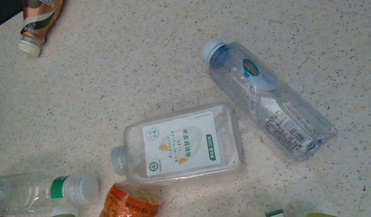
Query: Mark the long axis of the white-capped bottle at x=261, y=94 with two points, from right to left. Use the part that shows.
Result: x=317, y=149 and x=208, y=42
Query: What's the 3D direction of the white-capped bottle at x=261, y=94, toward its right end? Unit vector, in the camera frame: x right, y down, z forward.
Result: [0.54, 0.68, -0.49]
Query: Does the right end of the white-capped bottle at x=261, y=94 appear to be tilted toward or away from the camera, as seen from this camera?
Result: toward the camera
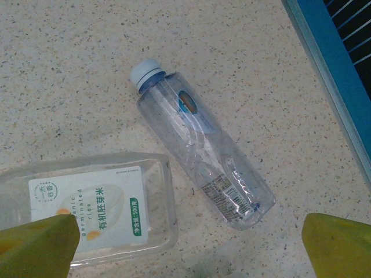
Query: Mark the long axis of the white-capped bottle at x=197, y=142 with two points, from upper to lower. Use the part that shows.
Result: x=137, y=65 and x=259, y=220
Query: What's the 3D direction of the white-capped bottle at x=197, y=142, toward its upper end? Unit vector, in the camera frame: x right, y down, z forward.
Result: [-0.61, -0.78, 0.11]
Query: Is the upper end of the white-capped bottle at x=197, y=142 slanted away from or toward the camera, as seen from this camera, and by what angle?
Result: away from the camera by 5°
